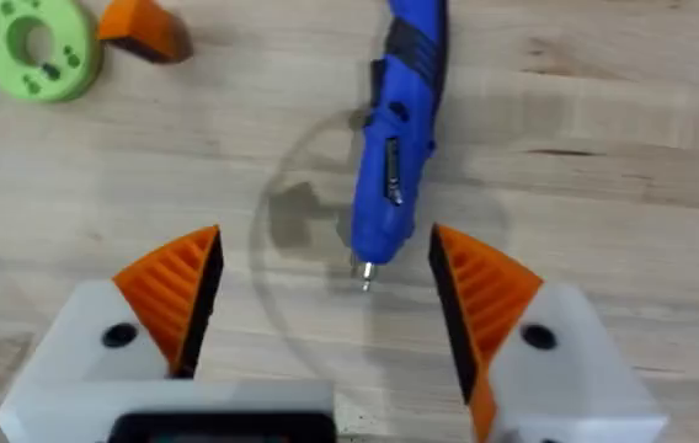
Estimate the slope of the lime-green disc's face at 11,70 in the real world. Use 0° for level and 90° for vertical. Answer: 0°.
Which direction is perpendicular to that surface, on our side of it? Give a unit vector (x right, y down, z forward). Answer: x=0.04, y=0.16, z=-0.99
